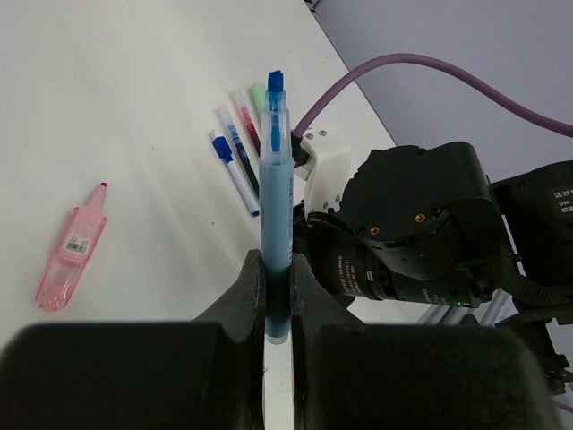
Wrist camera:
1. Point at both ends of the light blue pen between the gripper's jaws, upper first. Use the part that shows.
x=274, y=71 and x=278, y=343
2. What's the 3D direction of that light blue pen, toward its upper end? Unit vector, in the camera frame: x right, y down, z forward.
[0.00, -0.90, -0.44]
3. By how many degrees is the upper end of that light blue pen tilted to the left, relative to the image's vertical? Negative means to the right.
1
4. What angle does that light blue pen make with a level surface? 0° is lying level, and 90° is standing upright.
44°
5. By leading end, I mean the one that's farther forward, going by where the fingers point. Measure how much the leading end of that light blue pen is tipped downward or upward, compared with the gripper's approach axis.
Up by 67°
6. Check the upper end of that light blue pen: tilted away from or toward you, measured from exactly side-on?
Toward
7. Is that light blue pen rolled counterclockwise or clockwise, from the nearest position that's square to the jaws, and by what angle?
CCW by 1°
